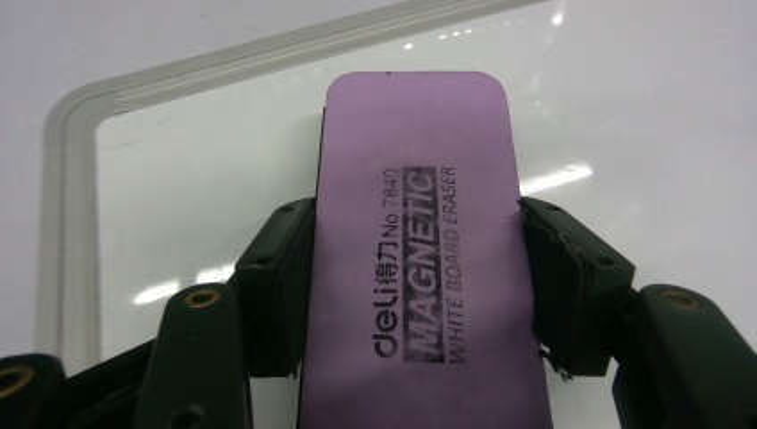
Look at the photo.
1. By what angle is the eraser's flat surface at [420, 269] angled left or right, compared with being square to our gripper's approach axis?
0 degrees.
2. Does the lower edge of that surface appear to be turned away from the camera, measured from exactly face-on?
No.
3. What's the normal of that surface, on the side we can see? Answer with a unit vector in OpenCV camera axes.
x=0.00, y=-0.38, z=-0.93
